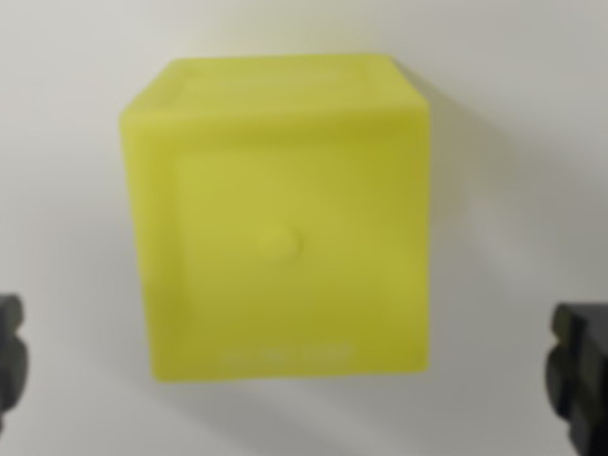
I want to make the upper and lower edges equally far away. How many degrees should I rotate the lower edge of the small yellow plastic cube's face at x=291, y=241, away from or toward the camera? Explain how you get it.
Normal (right, down, forward): x=0.01, y=0.39, z=-0.92
Result: Turn it 24° toward the camera
